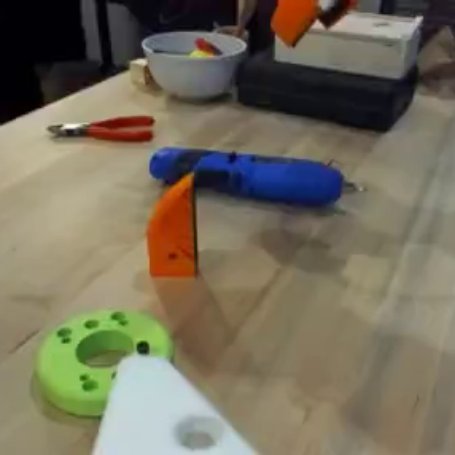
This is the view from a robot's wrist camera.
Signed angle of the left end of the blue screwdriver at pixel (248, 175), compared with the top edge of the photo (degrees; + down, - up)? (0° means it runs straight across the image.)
-10
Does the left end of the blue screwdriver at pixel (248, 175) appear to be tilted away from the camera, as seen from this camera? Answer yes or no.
yes
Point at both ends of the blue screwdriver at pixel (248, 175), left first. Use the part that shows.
(150, 158) and (343, 191)
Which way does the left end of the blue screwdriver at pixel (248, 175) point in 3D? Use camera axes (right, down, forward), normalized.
(-0.93, -0.18, 0.32)
